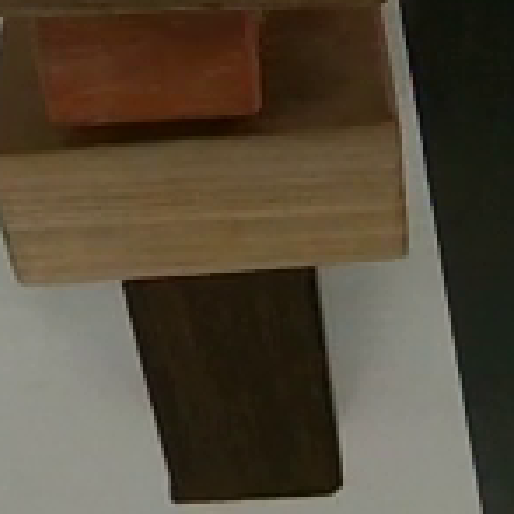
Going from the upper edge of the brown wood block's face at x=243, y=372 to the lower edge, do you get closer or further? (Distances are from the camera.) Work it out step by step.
Normal (right, down, forward): [0.01, 0.78, -0.63]
Result: Further
